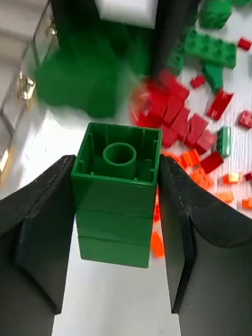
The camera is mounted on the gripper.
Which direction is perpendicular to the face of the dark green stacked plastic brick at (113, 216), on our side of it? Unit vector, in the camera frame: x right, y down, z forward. x=-0.11, y=0.73, z=-0.68
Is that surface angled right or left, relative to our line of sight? Left
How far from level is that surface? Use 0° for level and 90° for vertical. 61°
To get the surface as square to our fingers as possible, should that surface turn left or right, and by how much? Turn it right by 6°
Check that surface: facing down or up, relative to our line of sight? Down
